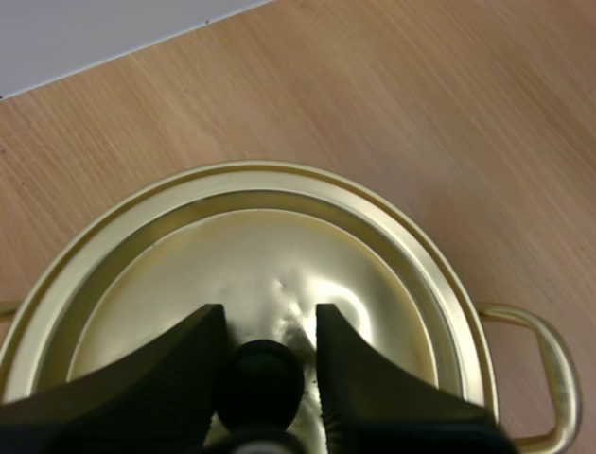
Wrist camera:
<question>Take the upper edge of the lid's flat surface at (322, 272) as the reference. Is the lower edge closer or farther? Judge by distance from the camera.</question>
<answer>closer</answer>
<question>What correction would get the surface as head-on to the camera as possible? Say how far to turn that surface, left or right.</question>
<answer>turn it left by 7°</answer>
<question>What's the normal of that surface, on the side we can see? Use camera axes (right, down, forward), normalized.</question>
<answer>x=0.05, y=-0.29, z=-0.96</answer>
